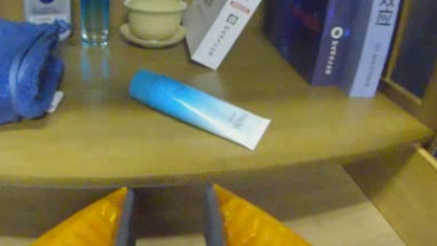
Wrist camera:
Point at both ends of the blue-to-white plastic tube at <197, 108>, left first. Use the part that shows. <131, 79> and <263, 136>
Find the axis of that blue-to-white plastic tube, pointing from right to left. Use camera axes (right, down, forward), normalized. [-0.89, -0.44, 0.12]
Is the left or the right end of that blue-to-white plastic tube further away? left
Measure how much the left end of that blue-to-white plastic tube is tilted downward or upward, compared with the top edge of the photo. up by 23 degrees
